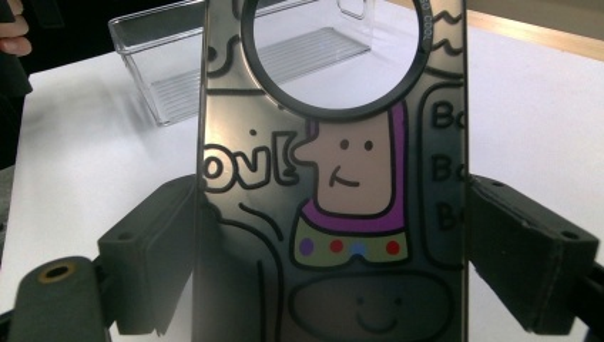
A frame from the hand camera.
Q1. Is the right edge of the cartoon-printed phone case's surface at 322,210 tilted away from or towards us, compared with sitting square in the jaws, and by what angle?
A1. 2 deg towards

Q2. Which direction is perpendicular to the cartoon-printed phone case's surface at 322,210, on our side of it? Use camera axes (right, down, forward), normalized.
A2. (-0.02, -0.03, -1.00)

